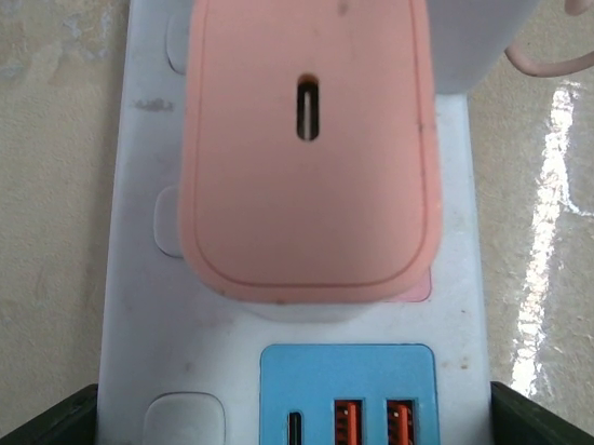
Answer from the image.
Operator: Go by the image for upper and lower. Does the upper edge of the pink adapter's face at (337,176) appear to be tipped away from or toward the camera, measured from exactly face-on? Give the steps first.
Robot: Normal (right, down, forward): x=0.01, y=-0.26, z=-0.97
Result: away from the camera
